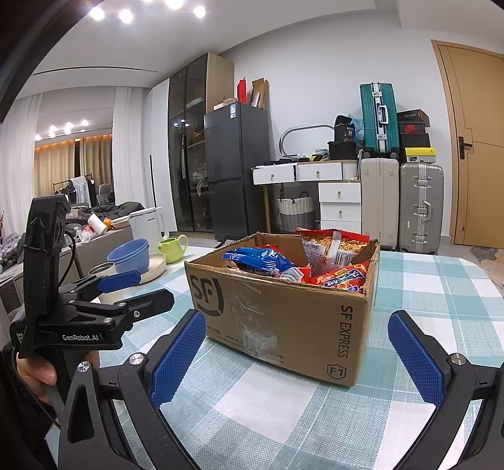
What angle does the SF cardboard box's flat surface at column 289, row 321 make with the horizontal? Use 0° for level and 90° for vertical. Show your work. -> Normal (right, down, forward): x=-0.60, y=0.22, z=-0.77
Up: x=-0.12, y=-0.96, z=-0.24
Result: 87°
